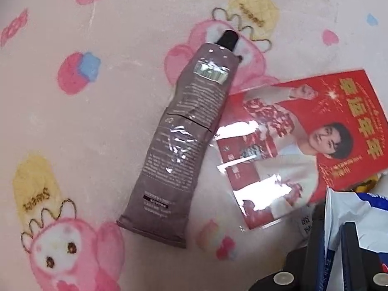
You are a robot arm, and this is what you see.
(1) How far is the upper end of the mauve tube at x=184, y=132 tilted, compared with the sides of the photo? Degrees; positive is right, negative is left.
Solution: 21
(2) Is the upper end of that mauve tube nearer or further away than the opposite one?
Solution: further away
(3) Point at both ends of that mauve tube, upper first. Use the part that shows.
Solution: x=233, y=31 and x=153, y=239
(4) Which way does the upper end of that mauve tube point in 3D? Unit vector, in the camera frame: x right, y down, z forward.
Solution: x=0.35, y=-0.93, z=0.11
